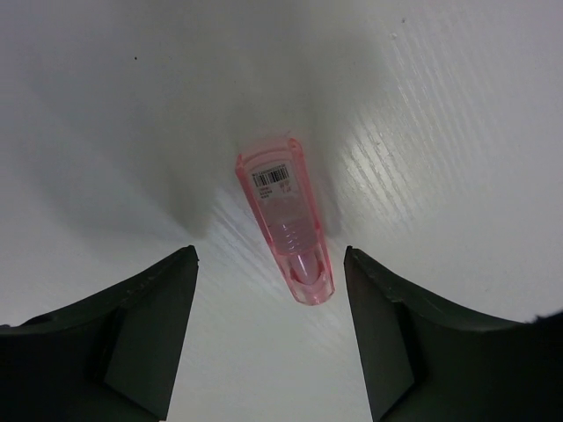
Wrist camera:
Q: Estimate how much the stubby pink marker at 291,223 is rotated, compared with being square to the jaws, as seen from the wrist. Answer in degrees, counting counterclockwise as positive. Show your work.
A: Ends: upper 263,144; lower 319,303
Axis, lower to upper (right, down, forward): [-0.30, -0.81, -0.50]
Fingers: [0.00, -0.76, 0.65]
Result: 17
